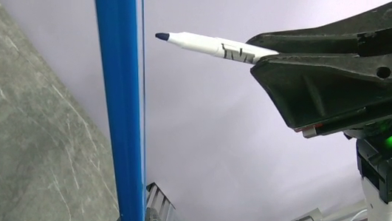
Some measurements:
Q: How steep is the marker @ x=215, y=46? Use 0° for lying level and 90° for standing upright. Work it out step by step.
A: Ends: left x=155, y=34; right x=276, y=60
Axis, right to left (right, down, forward): (-0.84, -0.09, -0.53)
Up: (0.83, -0.53, -0.18)
Result: 34 degrees.
